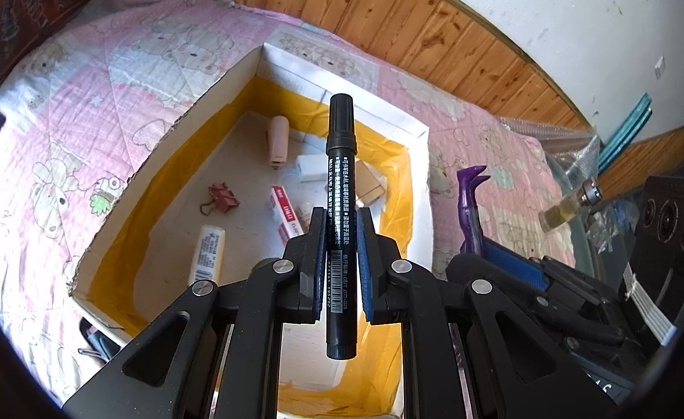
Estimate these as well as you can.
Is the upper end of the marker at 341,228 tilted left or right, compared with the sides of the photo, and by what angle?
0 degrees.
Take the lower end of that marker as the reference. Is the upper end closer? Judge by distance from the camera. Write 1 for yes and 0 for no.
0
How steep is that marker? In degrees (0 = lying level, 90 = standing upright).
13 degrees.
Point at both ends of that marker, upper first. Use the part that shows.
340,93 and 341,360
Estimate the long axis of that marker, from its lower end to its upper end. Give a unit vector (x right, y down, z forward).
x=0.00, y=-0.98, z=0.19
